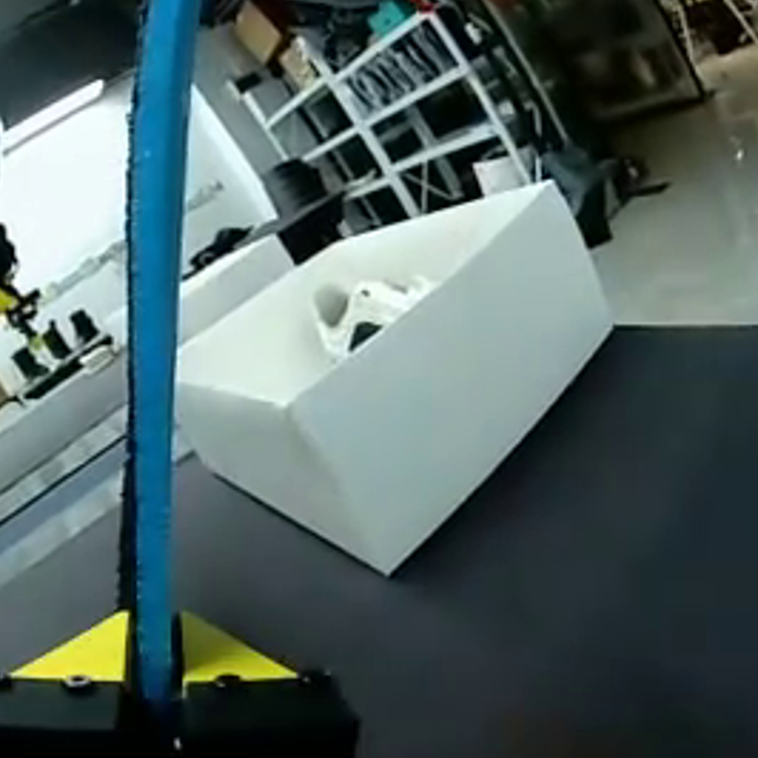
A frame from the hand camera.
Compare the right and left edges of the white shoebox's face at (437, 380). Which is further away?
The right edge
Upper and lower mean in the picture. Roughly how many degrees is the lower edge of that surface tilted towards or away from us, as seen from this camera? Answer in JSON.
{"direction": "away", "degrees": 8}
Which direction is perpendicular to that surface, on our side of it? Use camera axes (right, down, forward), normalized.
[0.59, 0.10, -0.80]
